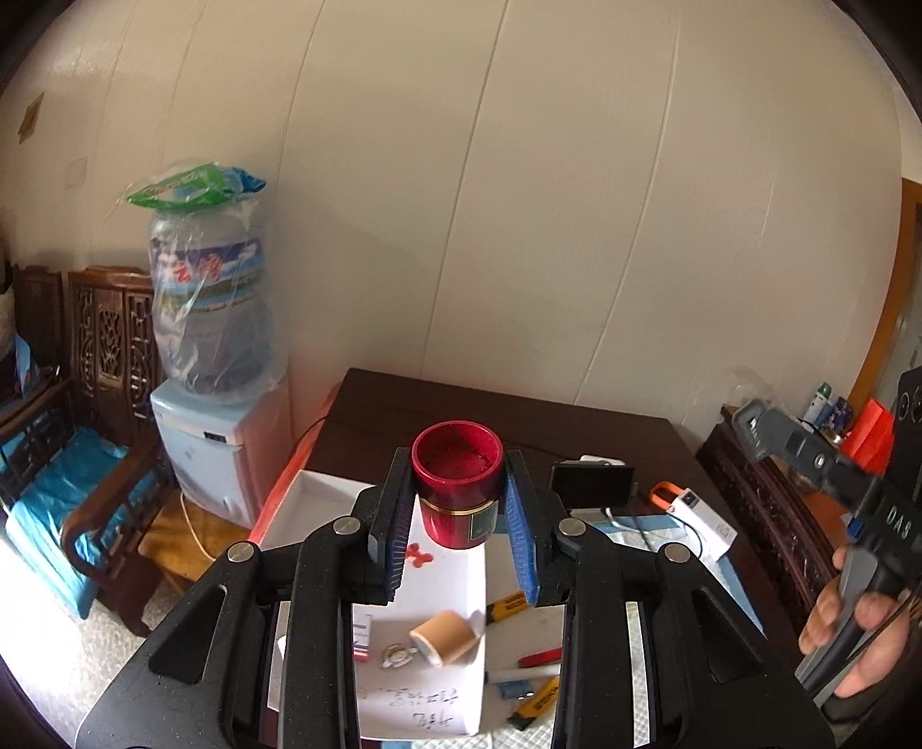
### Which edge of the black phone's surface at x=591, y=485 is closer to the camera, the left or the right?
left

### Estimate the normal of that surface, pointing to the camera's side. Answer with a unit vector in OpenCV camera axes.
[0.16, 0.06, -0.99]

